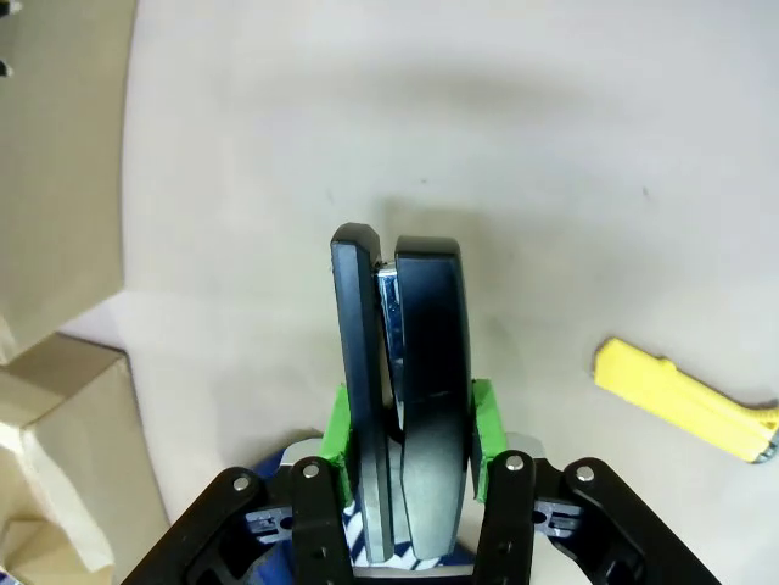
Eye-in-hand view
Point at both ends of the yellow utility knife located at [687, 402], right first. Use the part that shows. [777, 449] and [595, 356]
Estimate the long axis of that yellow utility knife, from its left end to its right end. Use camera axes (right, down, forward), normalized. x=0.91, y=0.41, z=-0.08
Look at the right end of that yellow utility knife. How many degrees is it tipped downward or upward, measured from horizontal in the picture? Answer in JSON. {"direction": "down", "degrees": 27}
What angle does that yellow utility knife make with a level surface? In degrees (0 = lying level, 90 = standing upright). 6 degrees
